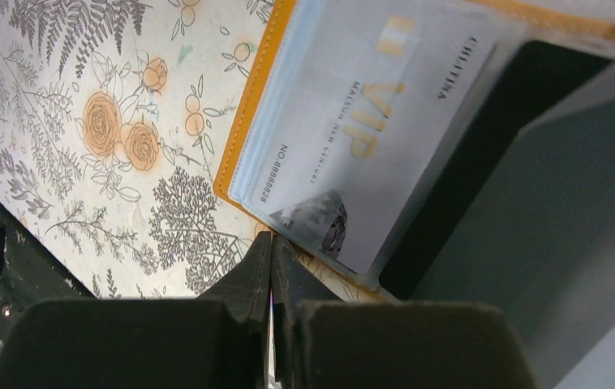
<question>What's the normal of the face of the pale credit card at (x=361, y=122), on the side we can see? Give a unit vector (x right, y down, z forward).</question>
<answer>[-0.45, 0.11, -0.89]</answer>
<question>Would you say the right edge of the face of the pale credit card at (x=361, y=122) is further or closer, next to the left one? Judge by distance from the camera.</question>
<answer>Closer</answer>
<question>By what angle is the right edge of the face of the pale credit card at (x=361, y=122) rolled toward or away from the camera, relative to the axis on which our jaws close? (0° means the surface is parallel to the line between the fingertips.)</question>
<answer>Toward the camera by 32 degrees</answer>
